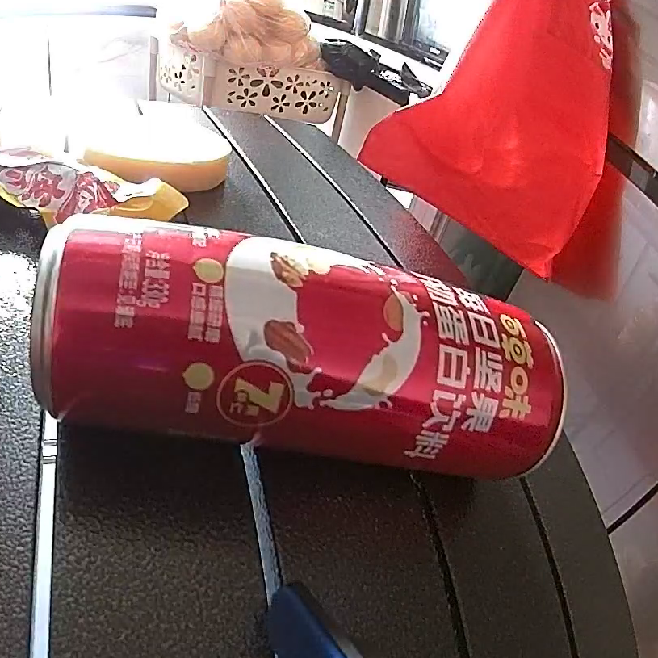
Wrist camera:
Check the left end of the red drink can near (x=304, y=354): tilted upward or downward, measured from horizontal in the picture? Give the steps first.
Ends: left (x=33, y=303); right (x=559, y=436)
Result: Upward.
